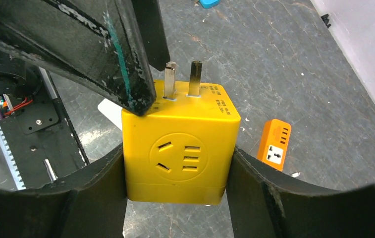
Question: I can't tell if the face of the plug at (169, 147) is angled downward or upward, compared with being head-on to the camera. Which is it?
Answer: Down

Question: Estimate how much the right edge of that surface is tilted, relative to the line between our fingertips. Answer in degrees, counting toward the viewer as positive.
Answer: -1

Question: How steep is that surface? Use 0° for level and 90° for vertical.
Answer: 37°

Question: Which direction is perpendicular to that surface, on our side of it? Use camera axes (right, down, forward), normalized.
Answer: (0.05, 0.43, -0.90)

